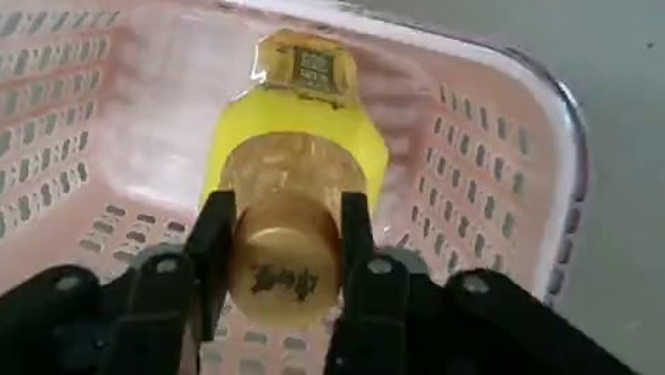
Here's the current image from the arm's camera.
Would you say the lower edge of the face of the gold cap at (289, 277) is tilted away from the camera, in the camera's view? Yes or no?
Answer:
yes
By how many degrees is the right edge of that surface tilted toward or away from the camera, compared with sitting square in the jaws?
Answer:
6° away from the camera
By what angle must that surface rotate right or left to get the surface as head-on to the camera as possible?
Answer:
turn it 3° left
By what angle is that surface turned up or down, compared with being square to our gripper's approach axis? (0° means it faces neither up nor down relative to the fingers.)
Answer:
1° down
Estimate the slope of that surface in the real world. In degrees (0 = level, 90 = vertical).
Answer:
4°
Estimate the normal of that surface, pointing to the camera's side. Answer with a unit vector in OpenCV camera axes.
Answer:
x=0.11, y=0.39, z=-0.91
